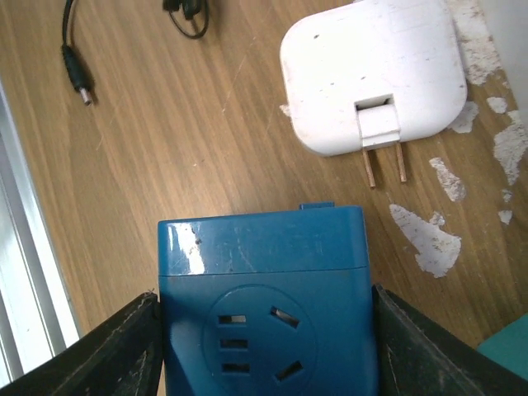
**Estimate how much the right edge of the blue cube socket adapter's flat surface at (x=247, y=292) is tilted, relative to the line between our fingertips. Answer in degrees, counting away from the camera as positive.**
-7

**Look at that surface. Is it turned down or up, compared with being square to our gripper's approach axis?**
Up.

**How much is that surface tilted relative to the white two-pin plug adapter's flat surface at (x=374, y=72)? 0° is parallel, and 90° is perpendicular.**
8 deg.

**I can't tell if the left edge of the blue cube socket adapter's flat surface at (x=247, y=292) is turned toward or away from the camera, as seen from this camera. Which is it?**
Away.

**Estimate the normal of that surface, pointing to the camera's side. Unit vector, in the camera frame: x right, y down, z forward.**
(-0.13, -0.13, -0.98)

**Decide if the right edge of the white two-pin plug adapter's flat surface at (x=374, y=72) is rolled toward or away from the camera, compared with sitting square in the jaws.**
Toward.

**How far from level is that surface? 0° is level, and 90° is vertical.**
3 deg.

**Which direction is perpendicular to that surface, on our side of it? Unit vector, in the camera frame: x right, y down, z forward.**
(-0.21, 0.00, -0.98)

